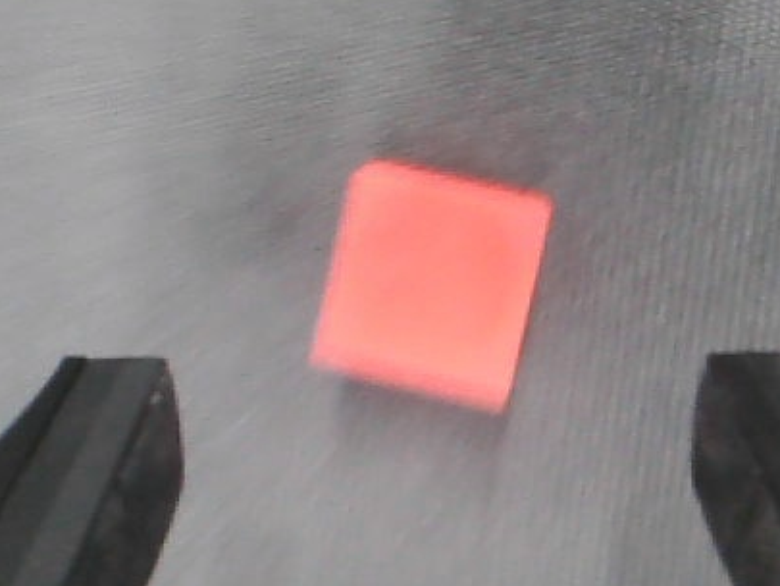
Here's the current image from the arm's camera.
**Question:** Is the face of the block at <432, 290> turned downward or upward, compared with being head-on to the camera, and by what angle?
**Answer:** down by 5°

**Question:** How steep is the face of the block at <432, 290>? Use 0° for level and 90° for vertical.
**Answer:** 6°

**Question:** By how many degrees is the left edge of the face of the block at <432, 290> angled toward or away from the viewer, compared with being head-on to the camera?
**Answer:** away by 7°

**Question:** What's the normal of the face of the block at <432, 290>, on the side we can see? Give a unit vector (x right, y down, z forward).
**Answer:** (-0.16, 0.09, -0.98)

